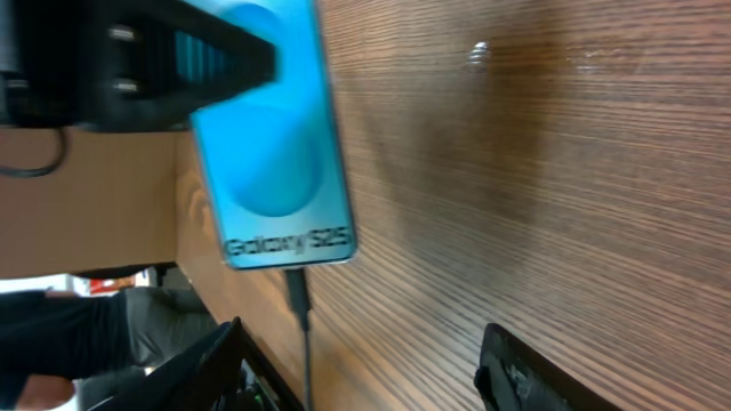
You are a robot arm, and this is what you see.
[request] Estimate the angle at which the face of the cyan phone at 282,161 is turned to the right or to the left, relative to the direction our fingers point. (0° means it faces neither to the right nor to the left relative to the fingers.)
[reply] 11 deg to the left
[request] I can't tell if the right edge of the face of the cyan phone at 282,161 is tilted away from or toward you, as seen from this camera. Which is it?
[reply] Toward me
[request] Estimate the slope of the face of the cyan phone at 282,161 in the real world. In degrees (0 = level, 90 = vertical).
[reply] 40 deg
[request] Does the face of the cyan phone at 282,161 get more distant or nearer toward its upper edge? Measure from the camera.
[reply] Nearer
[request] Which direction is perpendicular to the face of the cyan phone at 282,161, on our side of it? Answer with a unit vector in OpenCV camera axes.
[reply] [-0.19, 0.24, -0.95]
